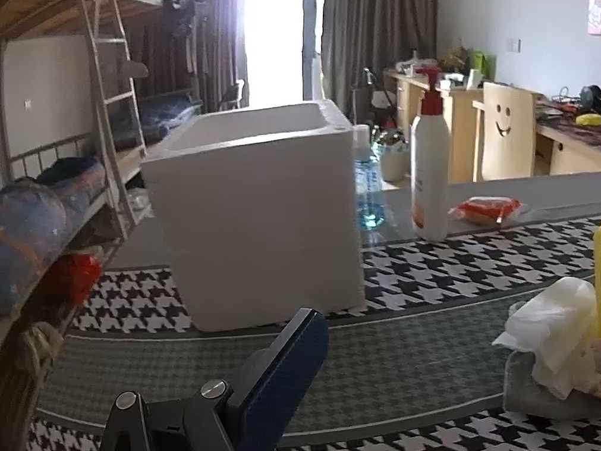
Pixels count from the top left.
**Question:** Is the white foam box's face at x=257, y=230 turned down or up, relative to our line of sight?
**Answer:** down

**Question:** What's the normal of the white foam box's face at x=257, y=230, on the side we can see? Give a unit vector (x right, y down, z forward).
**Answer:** [0.07, 0.45, -0.89]

